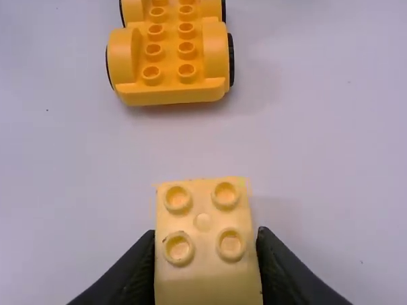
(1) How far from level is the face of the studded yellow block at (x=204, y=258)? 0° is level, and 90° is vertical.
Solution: 4°
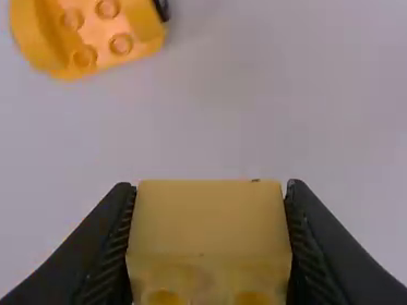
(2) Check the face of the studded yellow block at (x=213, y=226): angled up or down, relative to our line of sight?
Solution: Up
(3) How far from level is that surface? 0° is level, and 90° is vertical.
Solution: 68°
